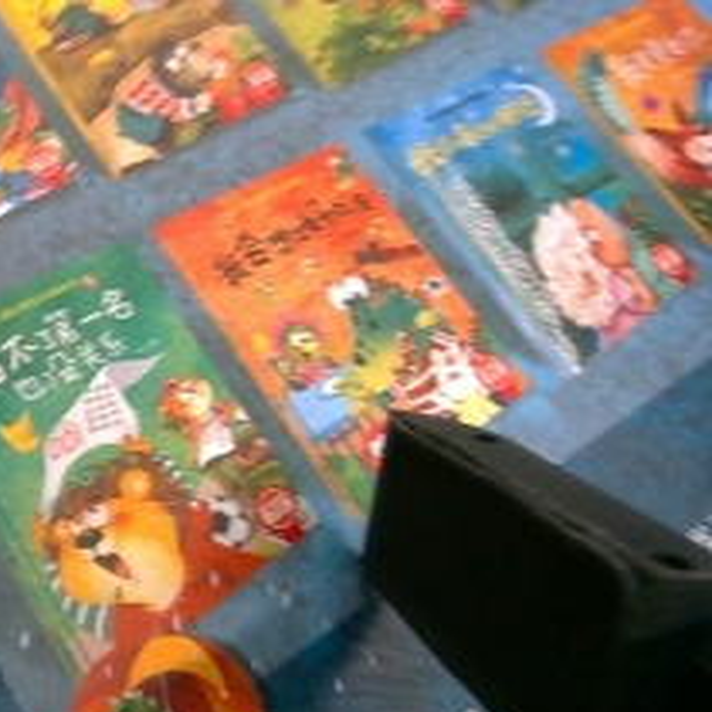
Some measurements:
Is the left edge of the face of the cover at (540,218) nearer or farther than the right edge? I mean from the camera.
Nearer.
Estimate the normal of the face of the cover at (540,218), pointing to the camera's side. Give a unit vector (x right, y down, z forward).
x=0.53, y=-0.38, z=-0.76
